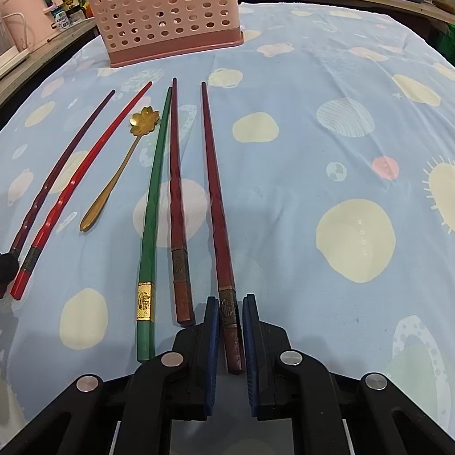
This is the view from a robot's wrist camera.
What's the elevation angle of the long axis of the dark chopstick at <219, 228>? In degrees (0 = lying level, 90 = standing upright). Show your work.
Ends: lower <237, 374>; upper <203, 82>
Axis, upper to lower (right, down, forward): [0.11, 0.82, -0.56]
Up: [-0.14, -0.53, -0.84]
Result: 1 degree
